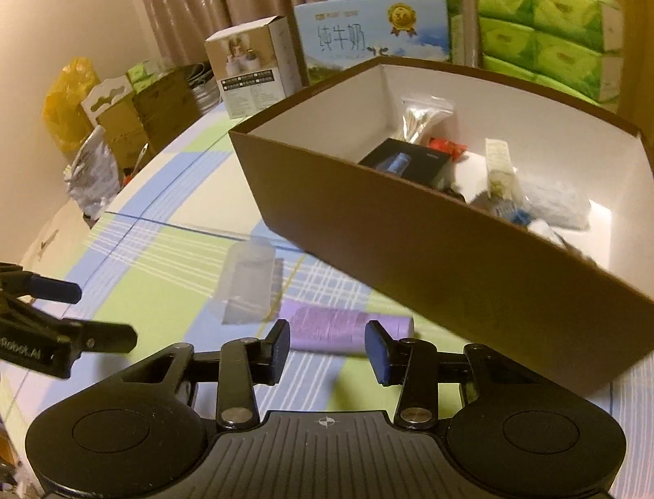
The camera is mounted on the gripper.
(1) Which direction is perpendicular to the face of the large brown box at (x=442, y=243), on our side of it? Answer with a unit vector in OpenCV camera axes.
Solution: [-0.64, 0.64, -0.41]
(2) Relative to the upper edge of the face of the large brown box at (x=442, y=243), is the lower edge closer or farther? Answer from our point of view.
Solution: Farther.
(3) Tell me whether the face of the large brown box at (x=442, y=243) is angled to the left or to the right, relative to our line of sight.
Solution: To the left.
